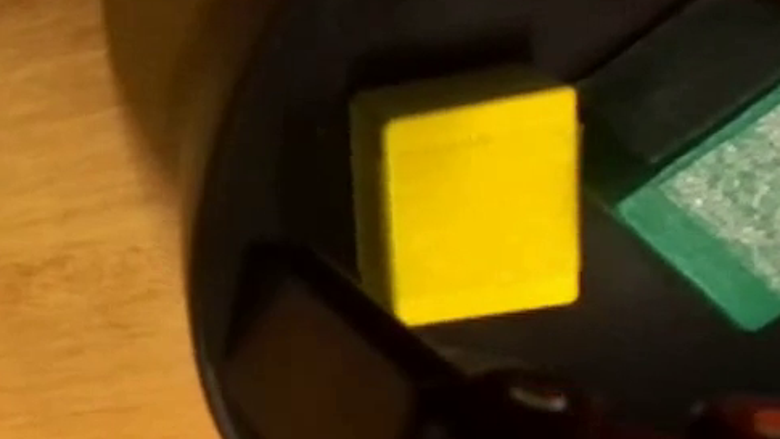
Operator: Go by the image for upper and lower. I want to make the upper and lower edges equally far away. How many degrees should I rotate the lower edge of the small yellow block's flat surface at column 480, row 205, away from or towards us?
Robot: turn it towards us by 25 degrees
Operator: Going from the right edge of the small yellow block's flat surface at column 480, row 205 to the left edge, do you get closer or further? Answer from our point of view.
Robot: closer
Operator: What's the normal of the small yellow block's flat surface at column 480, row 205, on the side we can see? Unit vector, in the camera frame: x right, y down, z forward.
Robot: (0.30, 0.40, -0.86)
